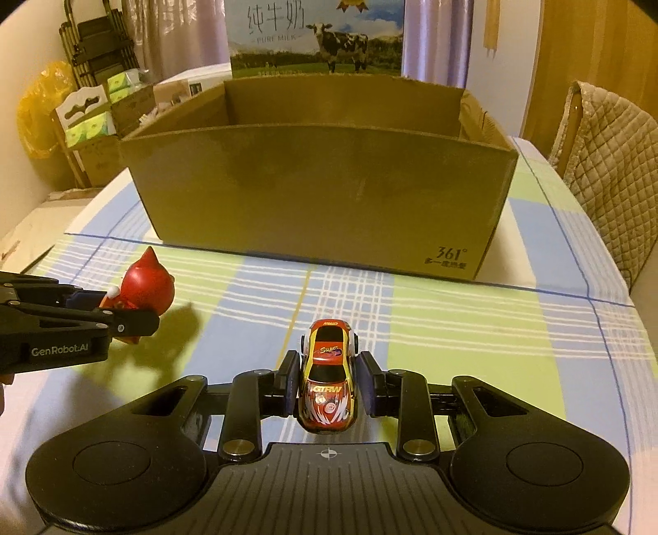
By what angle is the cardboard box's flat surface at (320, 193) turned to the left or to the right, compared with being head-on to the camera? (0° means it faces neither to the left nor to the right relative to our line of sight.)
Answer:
16° to the left
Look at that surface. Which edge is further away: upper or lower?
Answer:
the lower edge
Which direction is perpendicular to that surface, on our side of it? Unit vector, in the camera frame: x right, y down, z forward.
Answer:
(-0.21, 0.71, -0.67)
